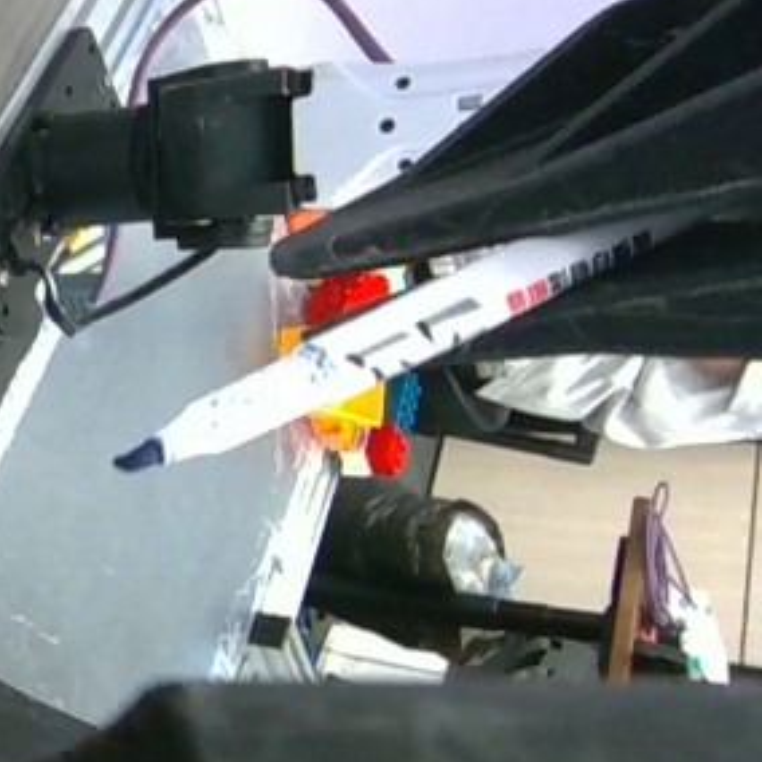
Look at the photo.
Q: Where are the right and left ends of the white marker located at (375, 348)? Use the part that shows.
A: (700, 195) and (119, 470)
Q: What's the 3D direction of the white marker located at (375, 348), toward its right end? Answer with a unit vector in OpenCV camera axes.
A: x=0.67, y=-0.38, z=0.63
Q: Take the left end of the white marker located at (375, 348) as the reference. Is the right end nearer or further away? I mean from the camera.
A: further away
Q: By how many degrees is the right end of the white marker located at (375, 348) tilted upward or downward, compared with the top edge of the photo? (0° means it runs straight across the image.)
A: up by 25 degrees
